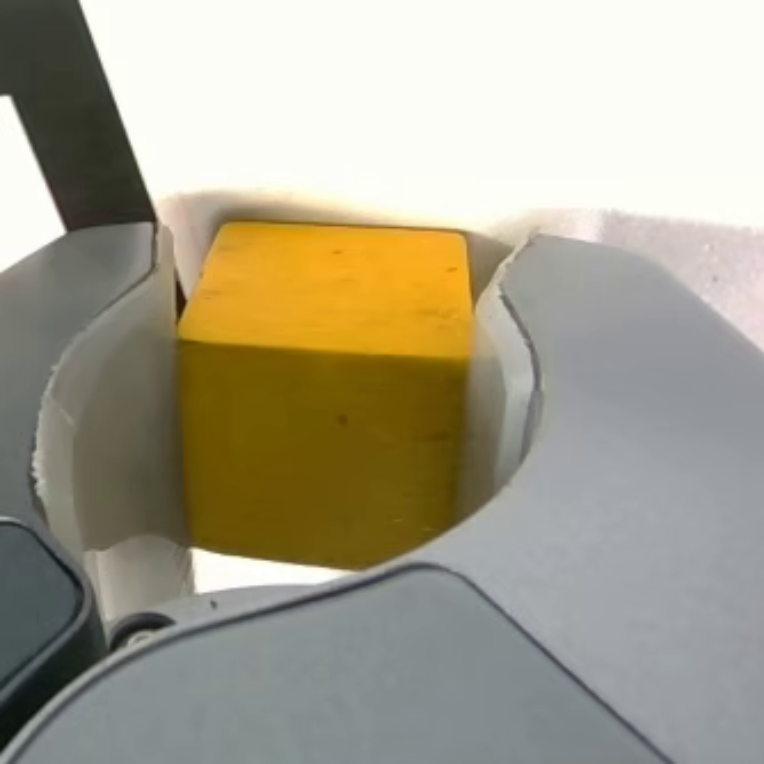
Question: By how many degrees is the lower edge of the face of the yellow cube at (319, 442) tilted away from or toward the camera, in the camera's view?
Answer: Away from the camera by 32 degrees.

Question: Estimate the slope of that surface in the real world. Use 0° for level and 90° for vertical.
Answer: 8 degrees.

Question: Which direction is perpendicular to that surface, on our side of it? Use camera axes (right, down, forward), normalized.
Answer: [-0.05, 0.46, -0.89]

